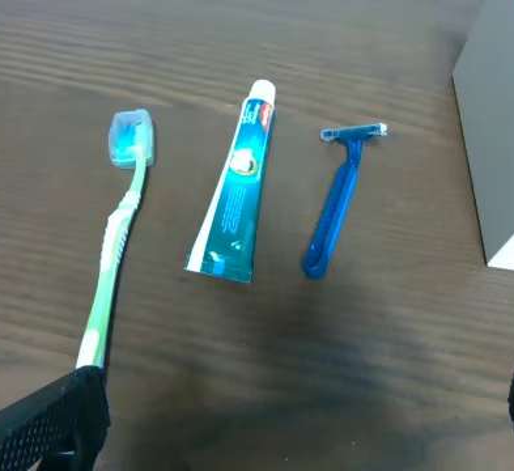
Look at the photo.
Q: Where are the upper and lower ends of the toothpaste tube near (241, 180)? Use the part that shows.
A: (264, 80) and (218, 276)
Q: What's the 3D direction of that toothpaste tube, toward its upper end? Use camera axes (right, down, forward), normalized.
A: x=0.17, y=-0.87, z=0.46
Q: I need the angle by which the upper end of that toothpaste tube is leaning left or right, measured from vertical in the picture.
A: right by 13°
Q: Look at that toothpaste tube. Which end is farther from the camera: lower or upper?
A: the upper end
